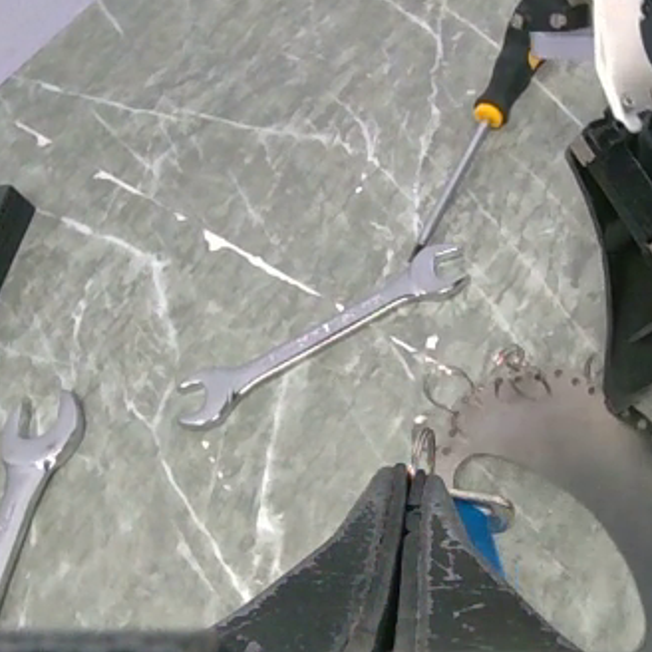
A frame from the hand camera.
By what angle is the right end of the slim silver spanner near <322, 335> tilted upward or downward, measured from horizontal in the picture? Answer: Up by 29 degrees.
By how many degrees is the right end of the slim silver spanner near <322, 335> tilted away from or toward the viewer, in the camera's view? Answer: Toward by 6 degrees.
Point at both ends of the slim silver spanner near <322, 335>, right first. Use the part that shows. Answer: <464, 257> and <175, 415>
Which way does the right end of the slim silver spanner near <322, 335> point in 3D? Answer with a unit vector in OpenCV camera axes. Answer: [0.87, -0.48, -0.09]
